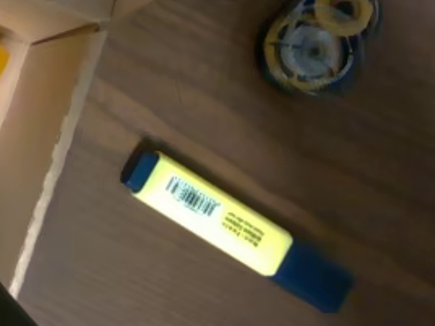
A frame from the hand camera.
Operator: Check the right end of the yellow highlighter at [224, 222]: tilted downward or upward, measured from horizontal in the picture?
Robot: Down
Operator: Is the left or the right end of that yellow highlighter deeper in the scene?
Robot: Right
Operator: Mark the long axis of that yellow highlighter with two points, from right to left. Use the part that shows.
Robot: [344, 299] and [130, 162]
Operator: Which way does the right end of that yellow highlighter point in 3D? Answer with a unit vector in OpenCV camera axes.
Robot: (0.73, 0.50, 0.46)
